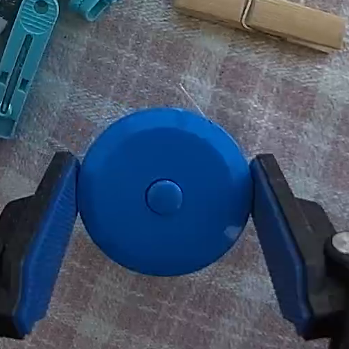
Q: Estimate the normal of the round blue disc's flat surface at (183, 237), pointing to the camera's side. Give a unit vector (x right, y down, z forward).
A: x=0.00, y=0.15, z=-0.99
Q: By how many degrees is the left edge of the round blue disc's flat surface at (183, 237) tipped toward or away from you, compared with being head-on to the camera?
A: 1 degree toward me
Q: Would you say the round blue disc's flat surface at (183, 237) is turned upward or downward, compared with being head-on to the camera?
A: downward
